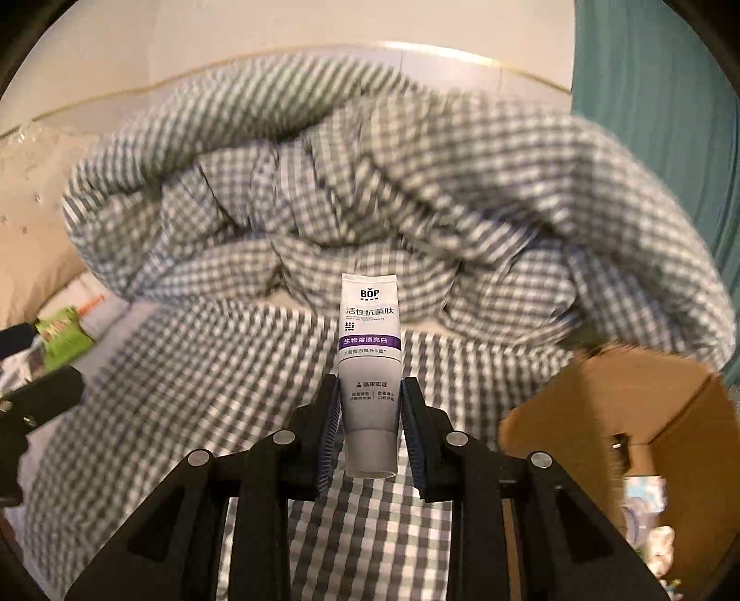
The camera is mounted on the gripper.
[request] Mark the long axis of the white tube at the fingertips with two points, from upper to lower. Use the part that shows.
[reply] (367, 273) and (371, 478)
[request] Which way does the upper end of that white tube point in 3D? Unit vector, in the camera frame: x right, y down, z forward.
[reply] (-0.02, -0.82, 0.58)
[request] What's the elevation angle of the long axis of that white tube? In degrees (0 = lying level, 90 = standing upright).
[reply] 19 deg
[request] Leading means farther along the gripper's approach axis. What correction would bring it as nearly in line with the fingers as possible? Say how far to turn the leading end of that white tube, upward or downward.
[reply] turn it 42 deg downward
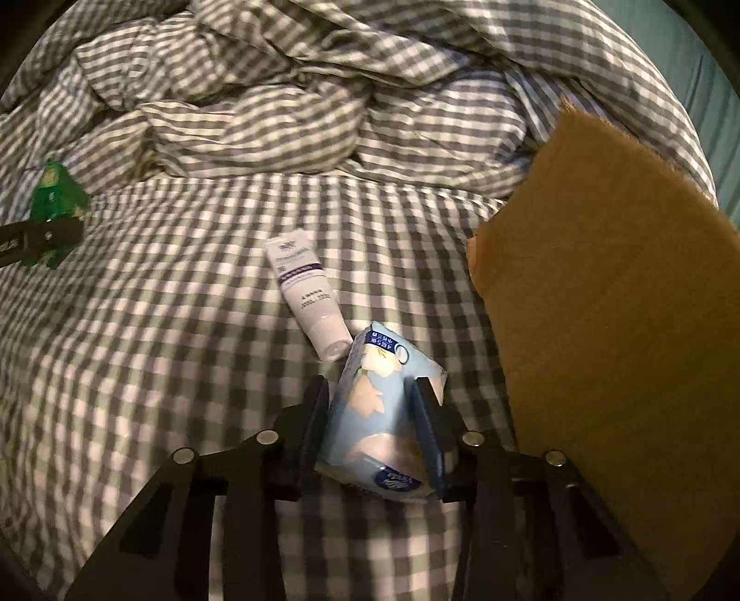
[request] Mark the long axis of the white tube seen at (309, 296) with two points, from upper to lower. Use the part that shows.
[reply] (281, 234) and (338, 358)
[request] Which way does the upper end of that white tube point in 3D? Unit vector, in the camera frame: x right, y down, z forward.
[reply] (-0.44, -0.68, 0.59)
